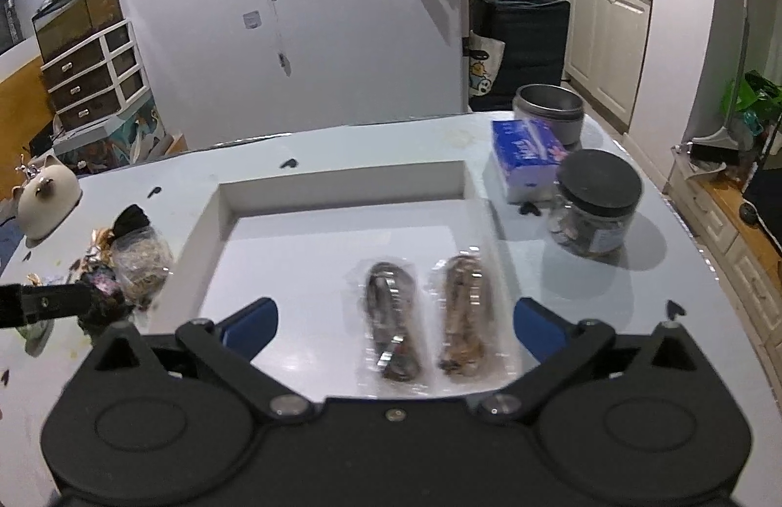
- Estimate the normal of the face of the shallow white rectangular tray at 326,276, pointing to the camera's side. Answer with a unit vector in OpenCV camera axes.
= x=-0.11, y=-0.66, z=-0.74
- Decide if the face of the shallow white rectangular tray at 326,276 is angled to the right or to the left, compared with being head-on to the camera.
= to the left
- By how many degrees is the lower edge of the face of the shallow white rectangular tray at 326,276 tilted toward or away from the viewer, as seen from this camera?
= 39 degrees toward the viewer
